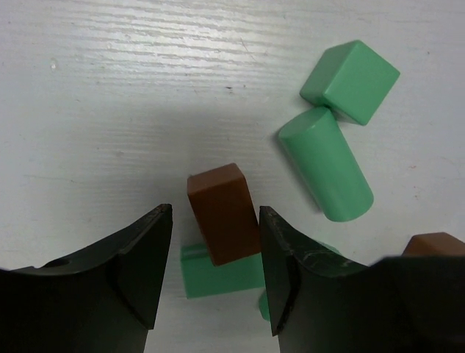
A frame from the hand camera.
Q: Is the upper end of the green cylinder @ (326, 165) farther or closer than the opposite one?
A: closer
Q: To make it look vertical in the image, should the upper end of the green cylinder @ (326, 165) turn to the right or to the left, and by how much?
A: turn it right by 29 deg
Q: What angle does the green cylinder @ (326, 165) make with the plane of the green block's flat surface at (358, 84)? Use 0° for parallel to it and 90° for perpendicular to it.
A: 1 deg
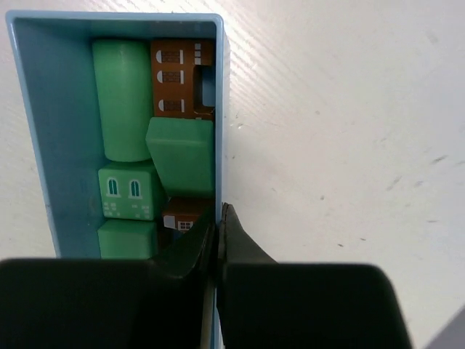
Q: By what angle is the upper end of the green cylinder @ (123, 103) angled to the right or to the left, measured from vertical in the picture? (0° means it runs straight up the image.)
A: left by 2 deg
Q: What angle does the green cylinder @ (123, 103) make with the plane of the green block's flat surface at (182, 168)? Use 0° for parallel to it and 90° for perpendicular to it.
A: 29 deg
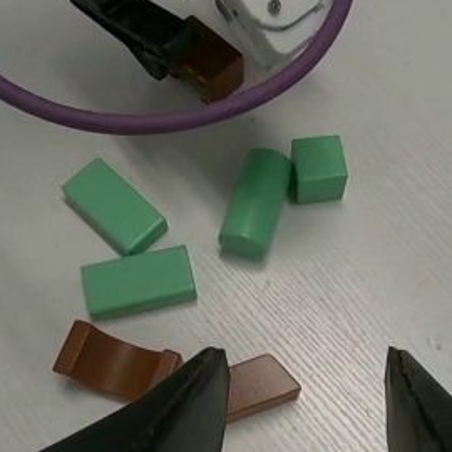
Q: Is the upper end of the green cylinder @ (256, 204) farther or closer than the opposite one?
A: farther
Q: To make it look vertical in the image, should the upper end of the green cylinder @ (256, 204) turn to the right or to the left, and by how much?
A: turn it left by 16 deg
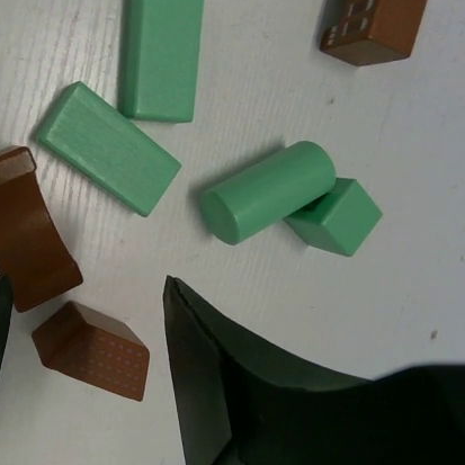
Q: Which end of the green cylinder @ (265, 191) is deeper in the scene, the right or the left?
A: right
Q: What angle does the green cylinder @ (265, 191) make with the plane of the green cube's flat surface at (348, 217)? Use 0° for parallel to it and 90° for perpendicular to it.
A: 1 deg
